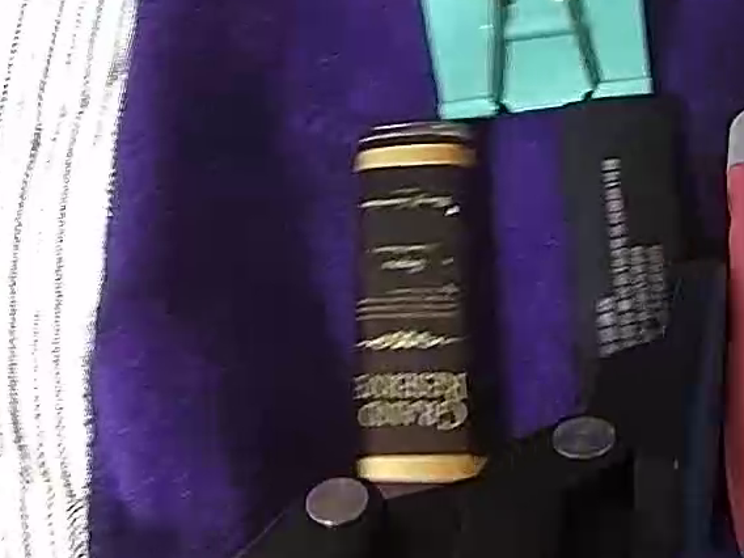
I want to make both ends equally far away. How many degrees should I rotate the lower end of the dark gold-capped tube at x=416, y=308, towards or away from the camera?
turn it 14° away from the camera
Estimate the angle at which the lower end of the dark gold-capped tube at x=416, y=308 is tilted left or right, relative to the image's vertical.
1° left
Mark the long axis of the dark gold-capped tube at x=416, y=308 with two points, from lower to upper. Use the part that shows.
x=418, y=495 and x=428, y=121
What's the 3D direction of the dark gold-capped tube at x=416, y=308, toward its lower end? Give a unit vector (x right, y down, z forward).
(-0.08, 0.96, -0.25)
